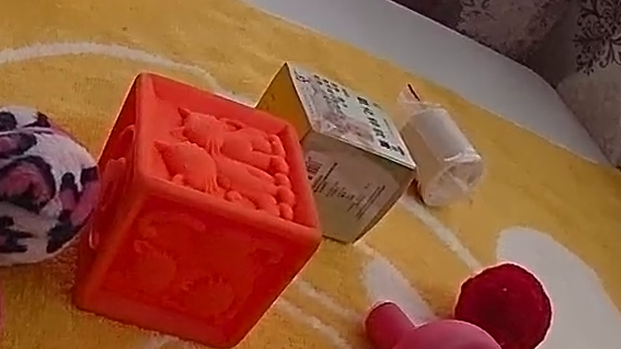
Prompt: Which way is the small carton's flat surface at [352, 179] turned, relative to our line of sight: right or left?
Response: right

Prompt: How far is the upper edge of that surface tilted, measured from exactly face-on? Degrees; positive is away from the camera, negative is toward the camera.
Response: -41

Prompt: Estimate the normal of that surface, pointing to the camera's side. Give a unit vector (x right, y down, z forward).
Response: (0.24, 0.63, -0.74)

